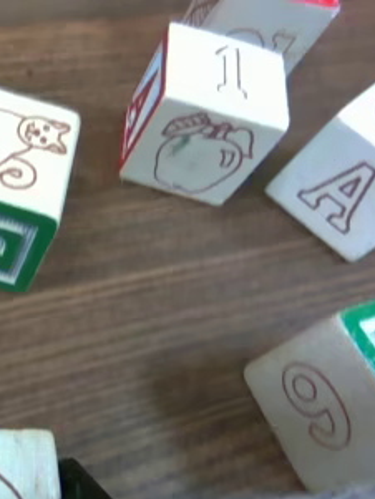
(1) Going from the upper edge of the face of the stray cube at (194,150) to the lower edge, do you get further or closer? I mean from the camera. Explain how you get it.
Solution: Normal (right, down, forward): (-0.02, 0.78, -0.63)
Result: Further
